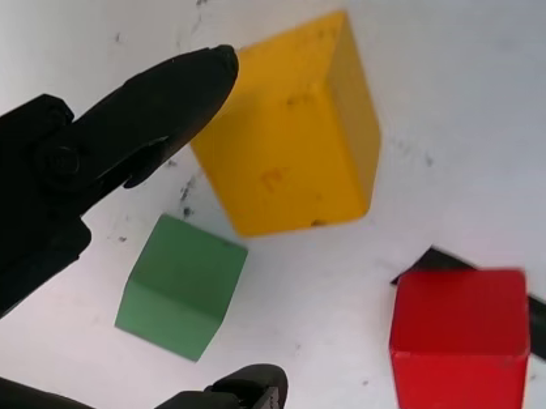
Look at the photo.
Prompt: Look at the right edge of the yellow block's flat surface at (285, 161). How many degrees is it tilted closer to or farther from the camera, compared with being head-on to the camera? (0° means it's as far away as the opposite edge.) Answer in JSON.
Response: {"direction": "closer", "degrees": 13}

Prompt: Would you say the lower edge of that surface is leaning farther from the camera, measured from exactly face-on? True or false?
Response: true

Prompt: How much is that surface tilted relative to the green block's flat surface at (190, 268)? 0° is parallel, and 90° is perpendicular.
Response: 90 degrees

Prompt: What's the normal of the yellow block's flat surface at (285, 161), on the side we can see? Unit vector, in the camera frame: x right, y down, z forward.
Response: x=-0.20, y=0.61, z=-0.77

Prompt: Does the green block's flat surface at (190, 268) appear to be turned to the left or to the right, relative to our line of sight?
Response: right

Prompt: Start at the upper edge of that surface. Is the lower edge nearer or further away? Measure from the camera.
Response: nearer

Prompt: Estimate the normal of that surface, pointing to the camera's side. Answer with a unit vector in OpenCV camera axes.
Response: x=0.36, y=-0.68, z=-0.64

